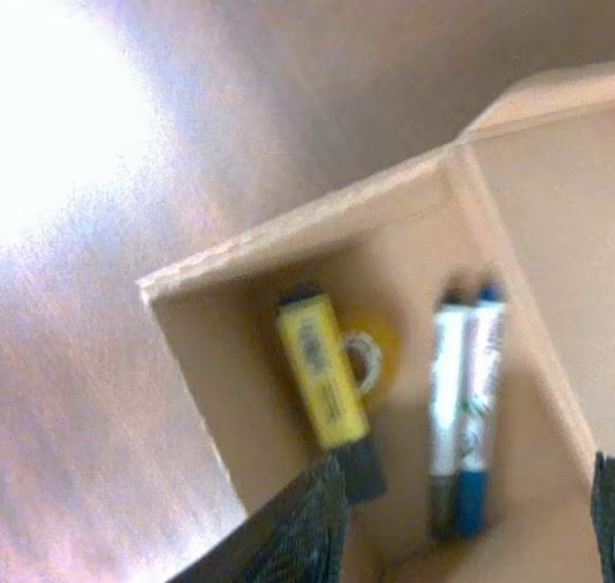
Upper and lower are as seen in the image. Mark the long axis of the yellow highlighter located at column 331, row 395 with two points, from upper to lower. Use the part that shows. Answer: column 293, row 293 and column 370, row 499
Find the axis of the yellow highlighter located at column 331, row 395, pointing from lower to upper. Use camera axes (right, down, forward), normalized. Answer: x=-0.33, y=-0.94, z=0.02
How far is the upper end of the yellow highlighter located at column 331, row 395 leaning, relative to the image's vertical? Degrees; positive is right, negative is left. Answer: -20
